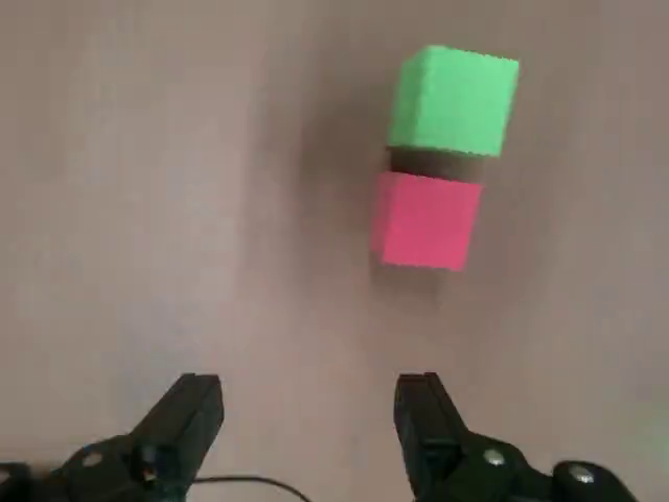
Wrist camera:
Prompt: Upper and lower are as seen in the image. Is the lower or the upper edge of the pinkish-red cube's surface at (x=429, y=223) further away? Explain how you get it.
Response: Normal (right, down, forward): (0.12, 0.21, -0.97)
Result: lower

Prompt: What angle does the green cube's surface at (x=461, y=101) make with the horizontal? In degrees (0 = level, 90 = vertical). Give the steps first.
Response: Normal (right, down, forward): (0.12, 0.22, -0.97)
Up: (0.12, 0.23, -0.97)
Result: 1 degree

